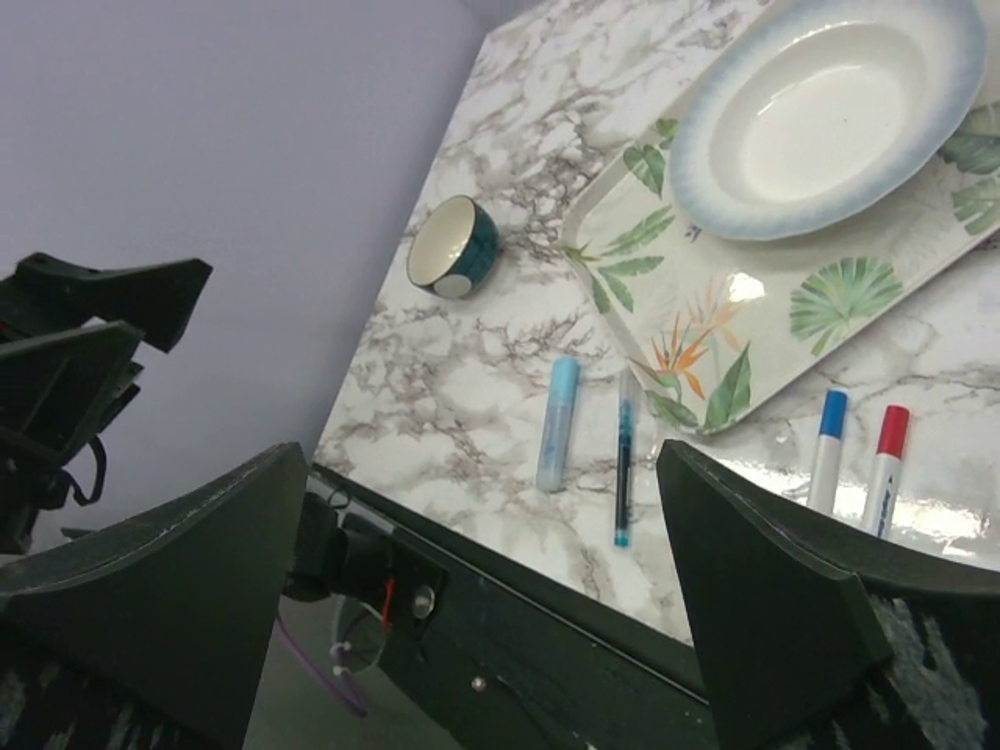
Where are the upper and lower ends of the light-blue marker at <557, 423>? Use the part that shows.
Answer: <568, 356> and <547, 491>
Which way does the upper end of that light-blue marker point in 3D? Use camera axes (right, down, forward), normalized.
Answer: (0.17, -0.94, 0.29)
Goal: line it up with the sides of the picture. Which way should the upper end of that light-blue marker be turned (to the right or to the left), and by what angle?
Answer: turn it left by 9 degrees
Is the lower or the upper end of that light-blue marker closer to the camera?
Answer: lower
